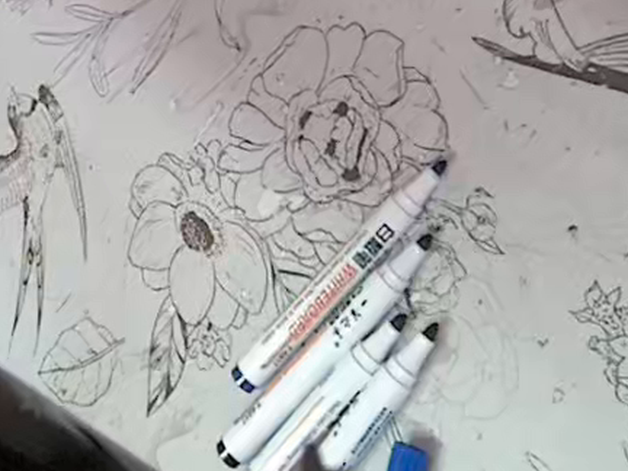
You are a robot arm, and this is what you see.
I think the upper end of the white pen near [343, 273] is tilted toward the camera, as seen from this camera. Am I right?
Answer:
yes
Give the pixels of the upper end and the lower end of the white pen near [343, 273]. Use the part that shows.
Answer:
[446, 158] and [239, 388]
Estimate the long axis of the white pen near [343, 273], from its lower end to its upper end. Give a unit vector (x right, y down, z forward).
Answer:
[0.66, -0.70, -0.26]
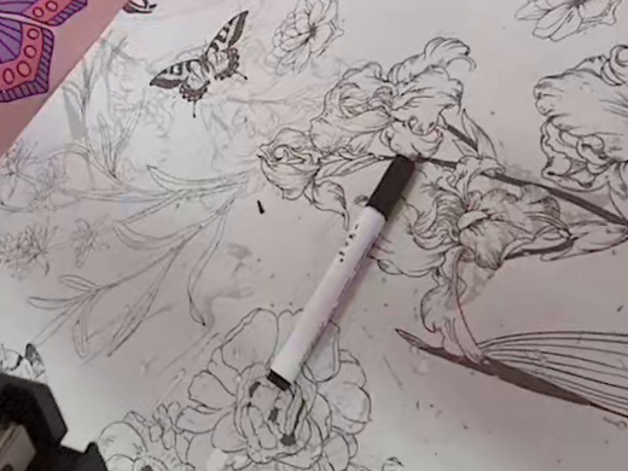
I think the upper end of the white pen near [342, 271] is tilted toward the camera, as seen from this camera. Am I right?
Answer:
no
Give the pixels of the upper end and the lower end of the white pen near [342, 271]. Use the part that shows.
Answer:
[408, 157] and [274, 385]
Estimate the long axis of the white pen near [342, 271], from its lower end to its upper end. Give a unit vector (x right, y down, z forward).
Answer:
[0.53, -0.82, 0.22]
